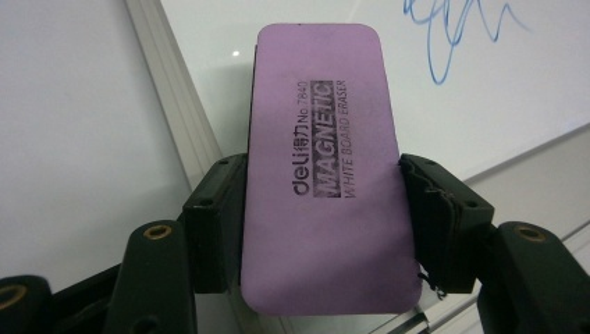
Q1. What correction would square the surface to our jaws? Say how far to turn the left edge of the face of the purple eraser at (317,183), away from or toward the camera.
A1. turn it 2 degrees away from the camera

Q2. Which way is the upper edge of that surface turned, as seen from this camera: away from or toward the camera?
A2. away

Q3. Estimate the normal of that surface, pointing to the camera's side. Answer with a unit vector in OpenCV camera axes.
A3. x=0.03, y=-0.39, z=-0.92

